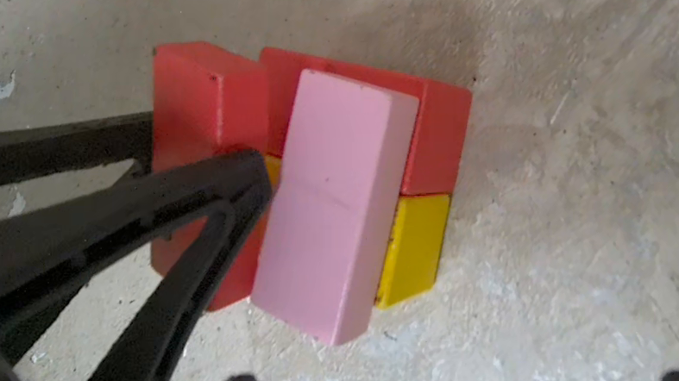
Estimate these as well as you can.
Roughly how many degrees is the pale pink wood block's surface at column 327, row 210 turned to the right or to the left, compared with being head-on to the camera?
Left by 37 degrees
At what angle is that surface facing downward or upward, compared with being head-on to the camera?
Down by 5 degrees
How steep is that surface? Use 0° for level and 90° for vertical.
1 degree
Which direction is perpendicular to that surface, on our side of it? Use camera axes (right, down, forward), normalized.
(-0.58, 0.04, -0.81)
